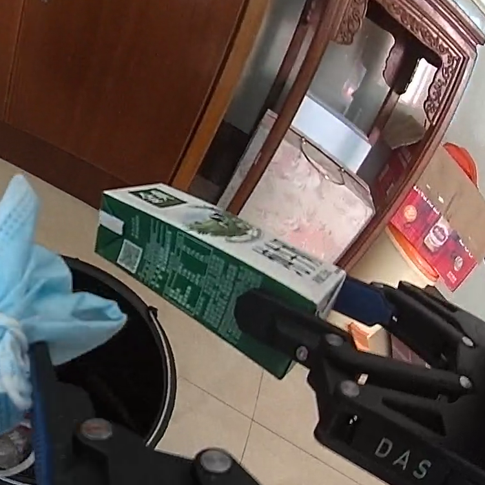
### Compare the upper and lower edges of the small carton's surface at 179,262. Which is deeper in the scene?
Lower.

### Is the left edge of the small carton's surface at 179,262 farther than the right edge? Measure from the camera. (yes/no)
Yes.

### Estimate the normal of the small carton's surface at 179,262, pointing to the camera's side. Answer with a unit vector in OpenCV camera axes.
(-0.47, 0.17, -0.87)

